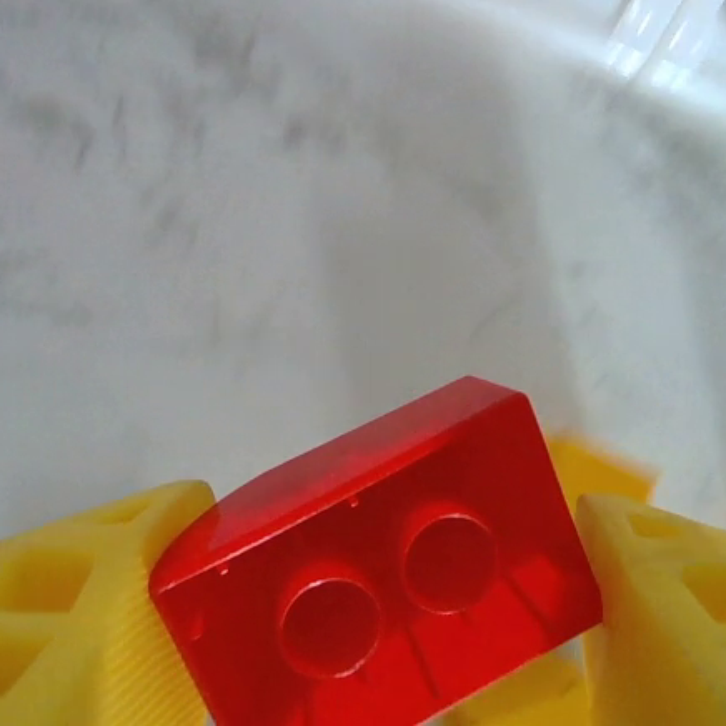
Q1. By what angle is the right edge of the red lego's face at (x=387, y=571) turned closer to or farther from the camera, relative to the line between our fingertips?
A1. Farther from the camera by 10 degrees.

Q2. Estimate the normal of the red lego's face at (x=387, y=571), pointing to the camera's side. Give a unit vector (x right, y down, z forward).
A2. (0.13, 0.07, -0.99)

